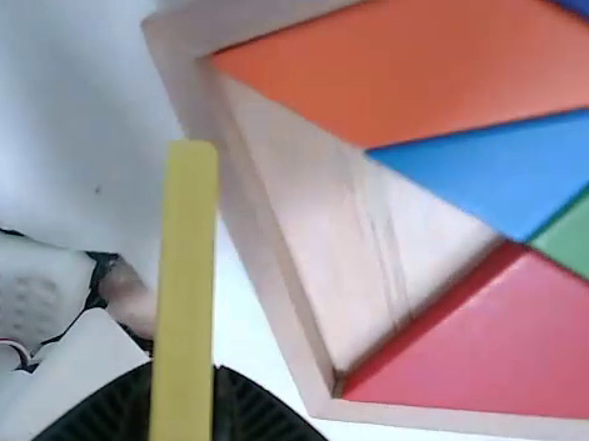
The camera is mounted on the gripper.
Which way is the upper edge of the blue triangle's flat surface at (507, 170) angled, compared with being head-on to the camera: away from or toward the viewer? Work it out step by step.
Normal (right, down, forward): (-0.26, 0.50, -0.83)
Result: Toward the viewer
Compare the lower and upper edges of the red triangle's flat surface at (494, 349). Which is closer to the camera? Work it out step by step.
Normal (right, down, forward): (-0.23, 0.51, -0.83)
Result: The upper edge
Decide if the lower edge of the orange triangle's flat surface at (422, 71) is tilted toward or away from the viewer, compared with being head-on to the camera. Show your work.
Normal (right, down, forward): (-0.27, 0.52, -0.81)
Result: Away from the viewer
